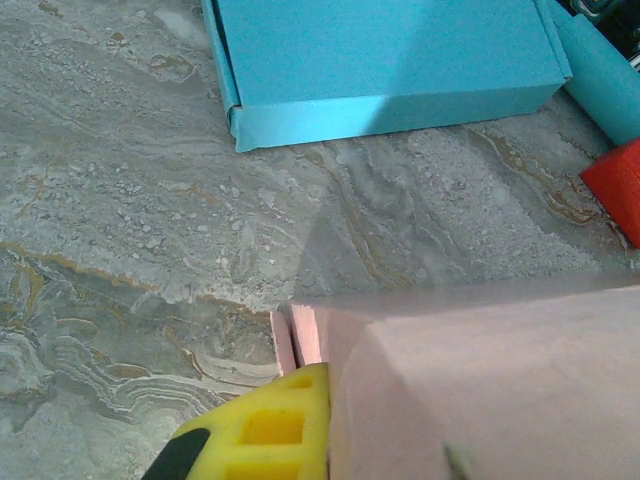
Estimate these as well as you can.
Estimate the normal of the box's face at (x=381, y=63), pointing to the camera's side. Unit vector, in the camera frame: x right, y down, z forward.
(0.25, -0.24, -0.94)
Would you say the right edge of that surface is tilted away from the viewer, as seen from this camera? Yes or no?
yes
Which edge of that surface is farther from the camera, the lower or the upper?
the upper edge
